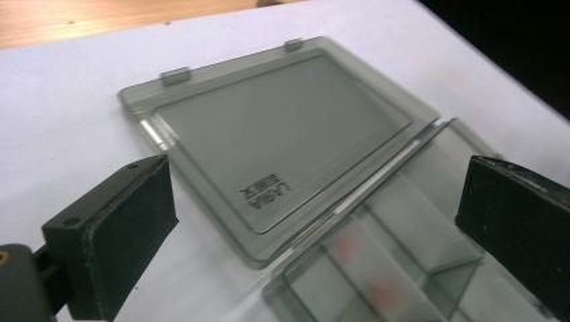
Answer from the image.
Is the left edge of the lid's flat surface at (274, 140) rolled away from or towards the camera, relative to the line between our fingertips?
towards the camera
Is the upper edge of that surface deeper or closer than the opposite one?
deeper
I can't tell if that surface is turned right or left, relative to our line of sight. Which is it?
right
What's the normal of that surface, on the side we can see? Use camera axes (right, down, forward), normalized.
x=0.32, y=-0.53, z=-0.78
